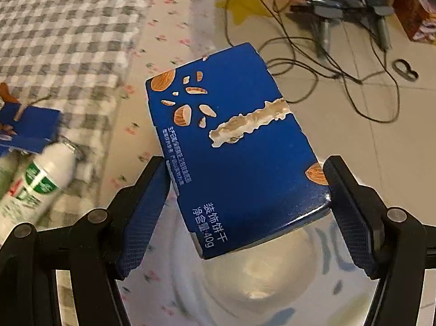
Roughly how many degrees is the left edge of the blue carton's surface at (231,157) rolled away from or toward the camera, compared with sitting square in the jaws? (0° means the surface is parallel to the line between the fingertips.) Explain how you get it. Normal (right, down, forward): (-0.15, -0.28, -0.95)
Line between the fingertips: (0.99, 0.02, -0.10)
Result: Away by 3°.
